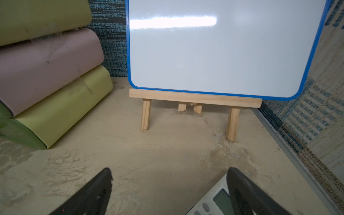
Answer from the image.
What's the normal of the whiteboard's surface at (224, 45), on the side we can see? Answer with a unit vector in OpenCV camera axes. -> (-0.07, 0.28, -0.96)
